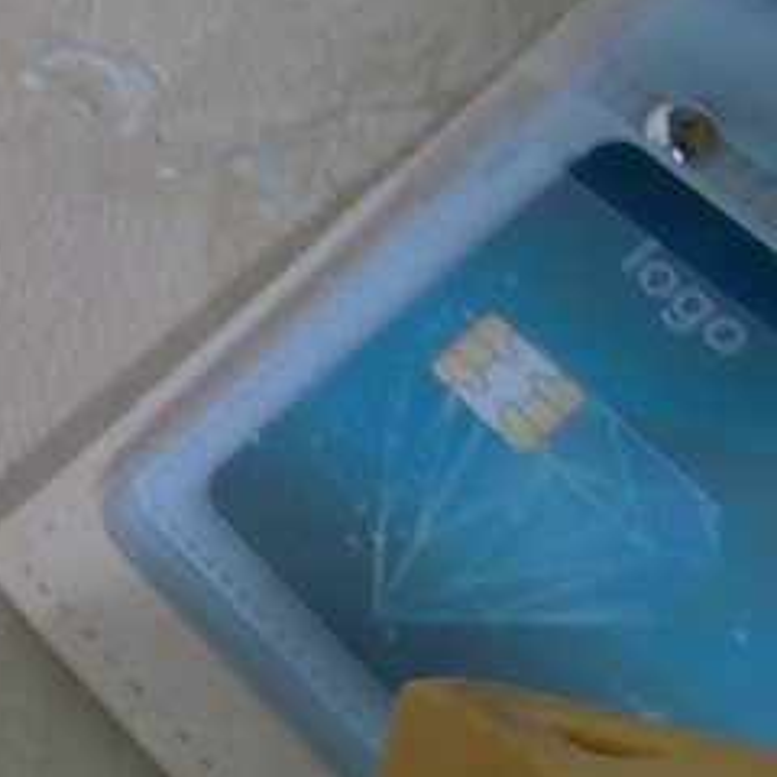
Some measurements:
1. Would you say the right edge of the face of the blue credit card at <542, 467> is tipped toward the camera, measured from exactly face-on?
Nope
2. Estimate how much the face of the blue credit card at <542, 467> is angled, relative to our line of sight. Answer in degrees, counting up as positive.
13
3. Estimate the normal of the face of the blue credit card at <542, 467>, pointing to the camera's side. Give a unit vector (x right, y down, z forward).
x=0.16, y=-0.27, z=-0.95
